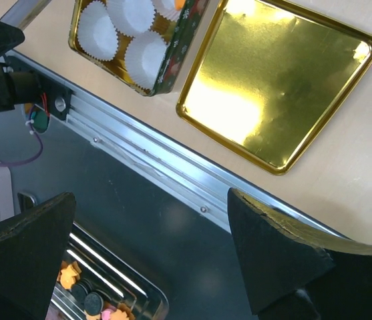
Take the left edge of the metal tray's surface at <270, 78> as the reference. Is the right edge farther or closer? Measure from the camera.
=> Closer
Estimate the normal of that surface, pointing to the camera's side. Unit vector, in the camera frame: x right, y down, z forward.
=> (-0.44, 0.28, -0.85)
